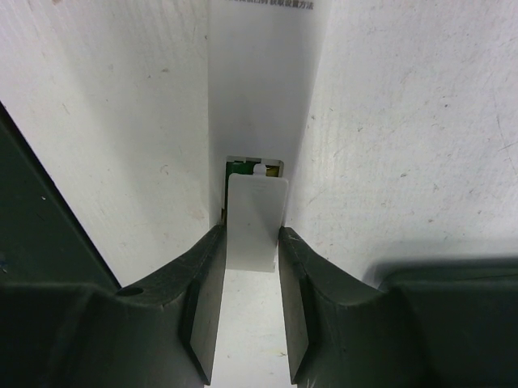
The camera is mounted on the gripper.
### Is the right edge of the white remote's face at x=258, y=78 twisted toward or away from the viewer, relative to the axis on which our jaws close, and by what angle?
0 deg

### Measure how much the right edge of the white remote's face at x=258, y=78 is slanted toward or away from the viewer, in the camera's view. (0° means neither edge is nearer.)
0 deg

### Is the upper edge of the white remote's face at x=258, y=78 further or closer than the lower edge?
Closer

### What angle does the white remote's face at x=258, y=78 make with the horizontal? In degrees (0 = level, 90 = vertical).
0 deg

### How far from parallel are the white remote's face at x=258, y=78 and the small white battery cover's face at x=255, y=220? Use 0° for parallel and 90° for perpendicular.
4 deg

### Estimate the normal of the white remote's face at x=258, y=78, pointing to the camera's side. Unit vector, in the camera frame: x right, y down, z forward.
(0.00, 0.66, -0.75)

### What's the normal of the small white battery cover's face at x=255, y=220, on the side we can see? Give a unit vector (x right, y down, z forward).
(0.01, 0.60, -0.80)

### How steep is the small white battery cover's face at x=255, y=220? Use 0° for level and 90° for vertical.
4 deg

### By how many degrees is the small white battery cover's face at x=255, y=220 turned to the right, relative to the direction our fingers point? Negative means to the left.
0

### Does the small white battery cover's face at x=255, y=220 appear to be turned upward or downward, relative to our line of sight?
Down

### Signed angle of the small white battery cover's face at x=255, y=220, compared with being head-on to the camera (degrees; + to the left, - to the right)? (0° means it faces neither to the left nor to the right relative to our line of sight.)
0

